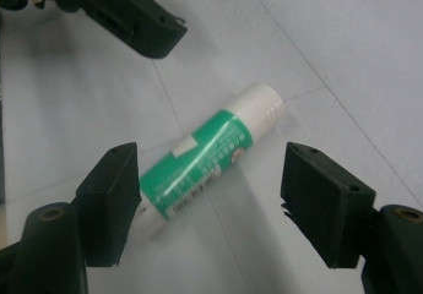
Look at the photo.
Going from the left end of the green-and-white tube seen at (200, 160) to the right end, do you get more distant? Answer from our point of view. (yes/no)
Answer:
yes
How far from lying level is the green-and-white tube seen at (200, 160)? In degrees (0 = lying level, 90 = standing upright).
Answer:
2°
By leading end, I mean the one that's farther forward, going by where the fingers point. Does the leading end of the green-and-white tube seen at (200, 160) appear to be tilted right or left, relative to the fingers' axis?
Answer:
right
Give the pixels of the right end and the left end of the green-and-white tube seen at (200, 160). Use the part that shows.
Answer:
(274, 91) and (127, 228)
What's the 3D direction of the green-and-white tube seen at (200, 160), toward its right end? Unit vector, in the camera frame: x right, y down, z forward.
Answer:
[0.71, -0.66, 0.26]
